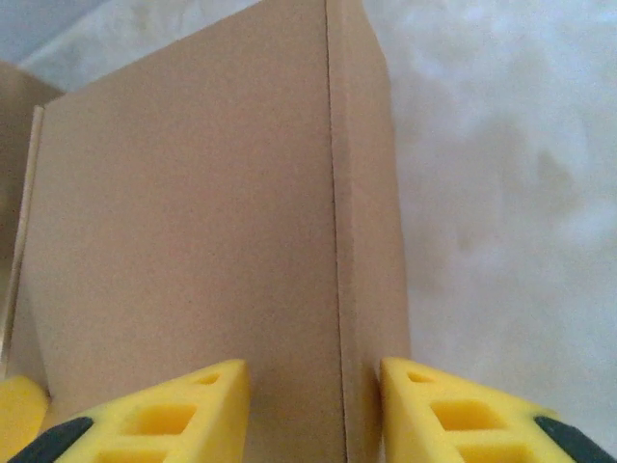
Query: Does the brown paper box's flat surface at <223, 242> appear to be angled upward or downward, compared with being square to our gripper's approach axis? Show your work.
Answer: Normal (right, down, forward): (-0.45, -0.19, -0.87)
Fingers: (0.00, -0.43, 0.91)
Result: up
